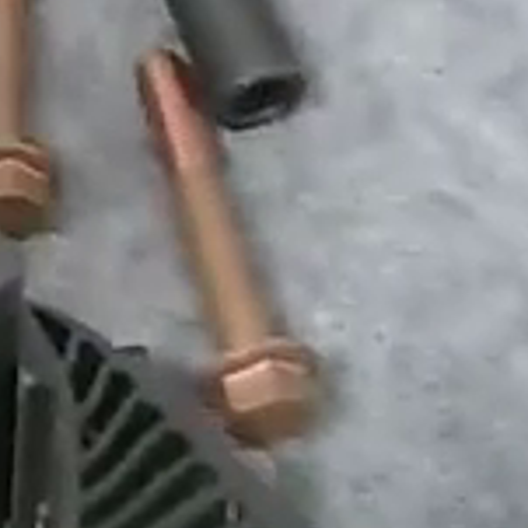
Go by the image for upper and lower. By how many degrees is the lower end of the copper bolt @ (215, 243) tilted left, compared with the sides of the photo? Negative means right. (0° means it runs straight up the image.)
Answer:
-18
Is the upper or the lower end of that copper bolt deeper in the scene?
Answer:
the upper end
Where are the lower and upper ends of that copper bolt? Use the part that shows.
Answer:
(278, 442) and (155, 51)
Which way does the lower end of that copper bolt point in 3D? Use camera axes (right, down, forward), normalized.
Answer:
[0.26, 0.80, -0.54]
